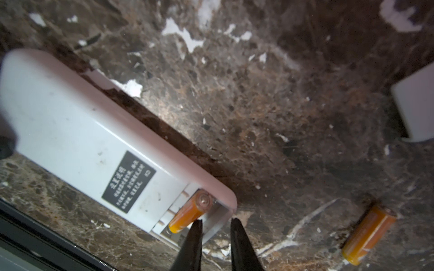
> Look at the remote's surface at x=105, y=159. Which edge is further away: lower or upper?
lower
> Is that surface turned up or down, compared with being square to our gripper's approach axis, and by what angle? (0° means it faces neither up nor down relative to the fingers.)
up by 6°
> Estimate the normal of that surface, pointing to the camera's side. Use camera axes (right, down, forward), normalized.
x=-0.05, y=0.32, z=-0.95
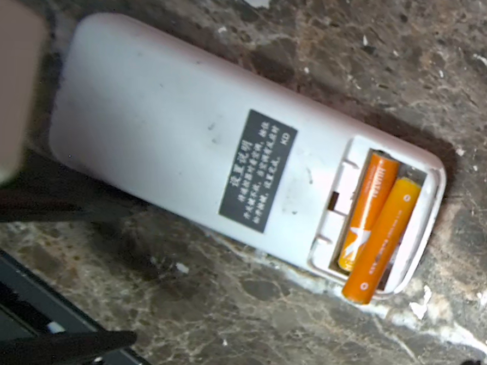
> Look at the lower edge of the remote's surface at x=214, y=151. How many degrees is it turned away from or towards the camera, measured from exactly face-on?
away by 7°
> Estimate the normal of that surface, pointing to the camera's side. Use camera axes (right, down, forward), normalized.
x=-0.59, y=0.15, z=-0.79
